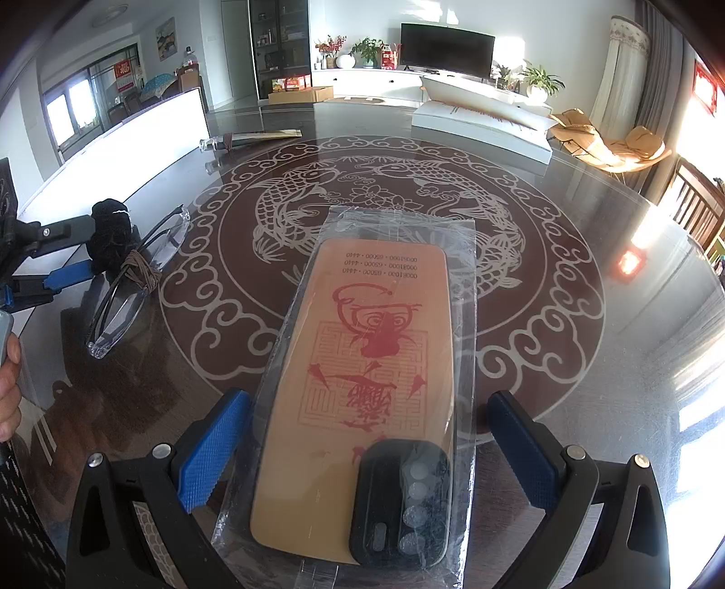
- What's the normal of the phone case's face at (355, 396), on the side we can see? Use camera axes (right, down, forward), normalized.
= x=0.00, y=-0.66, z=-0.75
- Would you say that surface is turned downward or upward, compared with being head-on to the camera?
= Upward.
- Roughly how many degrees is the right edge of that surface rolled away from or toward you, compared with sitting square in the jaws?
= 1 deg away from me.
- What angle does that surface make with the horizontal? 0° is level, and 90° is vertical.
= 2 deg.
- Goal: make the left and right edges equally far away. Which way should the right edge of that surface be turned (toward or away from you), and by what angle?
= Turn it 1 deg away from me.
